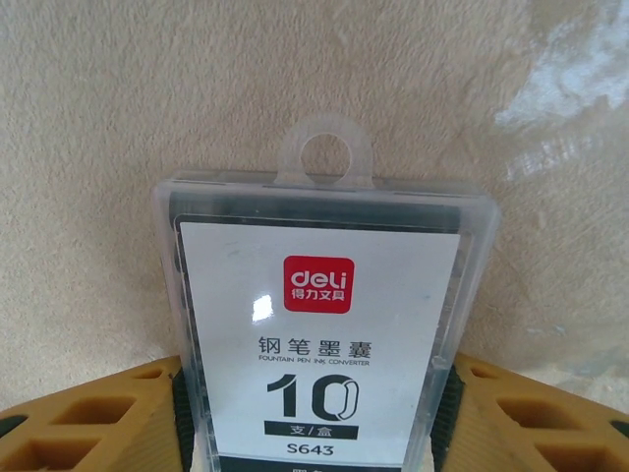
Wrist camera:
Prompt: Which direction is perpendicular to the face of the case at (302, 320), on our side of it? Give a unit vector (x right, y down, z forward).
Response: [-0.02, 0.45, -0.89]

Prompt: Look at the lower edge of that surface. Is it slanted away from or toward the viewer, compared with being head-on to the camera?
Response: Away

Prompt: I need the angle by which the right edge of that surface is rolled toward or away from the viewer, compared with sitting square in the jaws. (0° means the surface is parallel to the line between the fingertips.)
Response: Toward by 1°

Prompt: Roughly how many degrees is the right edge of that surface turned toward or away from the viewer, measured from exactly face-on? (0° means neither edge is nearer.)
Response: Toward by 4°

